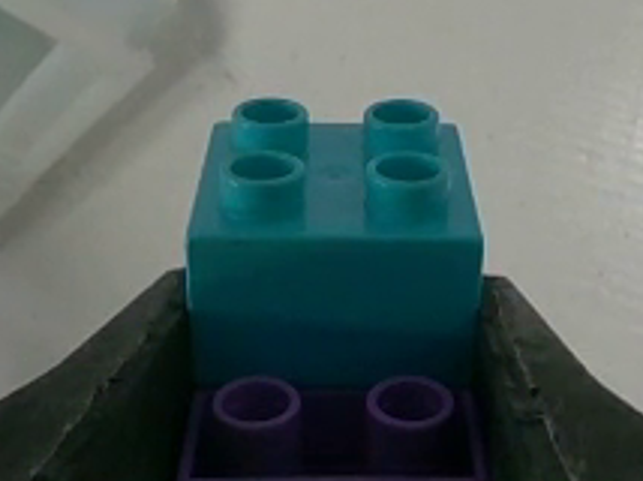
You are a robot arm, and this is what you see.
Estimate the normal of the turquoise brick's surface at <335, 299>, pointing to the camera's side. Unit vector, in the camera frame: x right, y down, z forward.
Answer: x=-0.05, y=0.45, z=-0.89
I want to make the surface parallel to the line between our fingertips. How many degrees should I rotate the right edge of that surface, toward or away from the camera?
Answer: 0°
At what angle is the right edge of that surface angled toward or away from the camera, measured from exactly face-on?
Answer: Toward the camera by 3°
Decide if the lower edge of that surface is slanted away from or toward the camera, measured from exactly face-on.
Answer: Away from the camera
